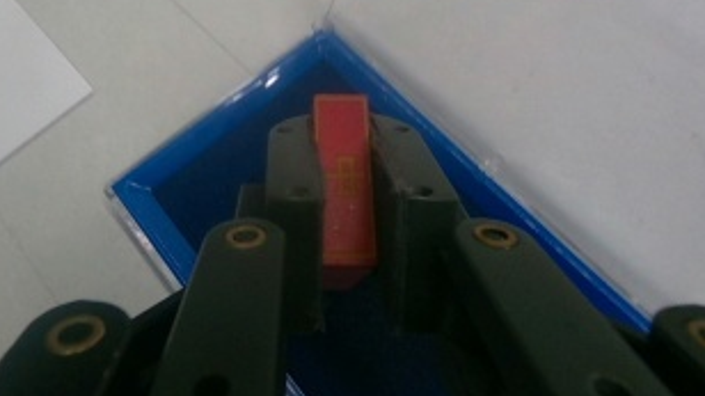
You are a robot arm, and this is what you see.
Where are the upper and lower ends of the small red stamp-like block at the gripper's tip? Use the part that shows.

[344, 94] and [350, 289]

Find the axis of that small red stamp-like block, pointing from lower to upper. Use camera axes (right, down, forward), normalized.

[-0.03, -0.92, 0.38]

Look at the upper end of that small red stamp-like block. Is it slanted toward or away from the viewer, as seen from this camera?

Away

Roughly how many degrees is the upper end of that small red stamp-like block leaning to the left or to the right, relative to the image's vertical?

Left by 2°

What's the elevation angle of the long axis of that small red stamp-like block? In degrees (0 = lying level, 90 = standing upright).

6°

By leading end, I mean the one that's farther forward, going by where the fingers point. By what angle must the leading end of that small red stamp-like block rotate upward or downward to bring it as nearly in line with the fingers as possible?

Turn it down by 42°

